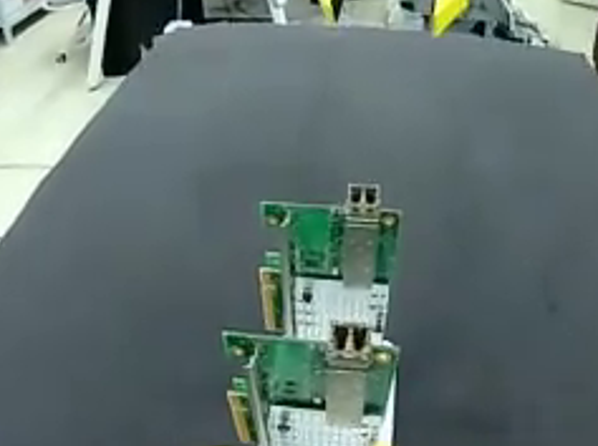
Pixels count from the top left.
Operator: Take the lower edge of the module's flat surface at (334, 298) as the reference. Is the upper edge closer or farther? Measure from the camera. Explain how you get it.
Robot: Normal (right, down, forward): (-0.23, 0.57, -0.79)
Result: closer
